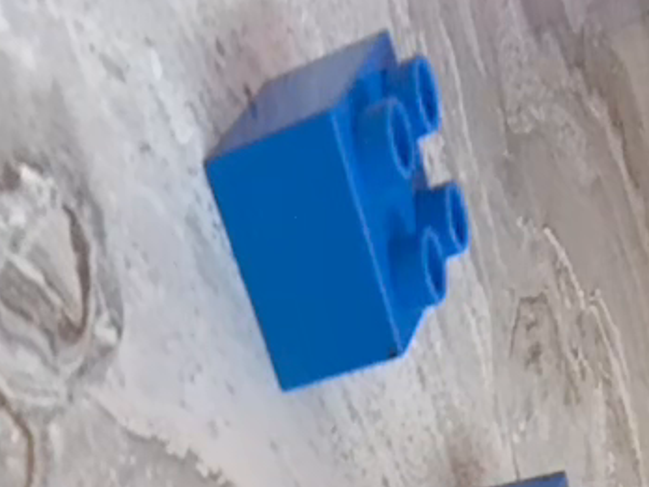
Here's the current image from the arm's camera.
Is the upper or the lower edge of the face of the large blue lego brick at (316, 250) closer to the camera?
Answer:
upper
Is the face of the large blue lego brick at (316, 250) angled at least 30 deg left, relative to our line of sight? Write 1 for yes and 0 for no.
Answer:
0
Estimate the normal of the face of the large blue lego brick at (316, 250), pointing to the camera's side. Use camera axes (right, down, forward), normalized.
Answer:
[-0.25, 0.31, -0.92]
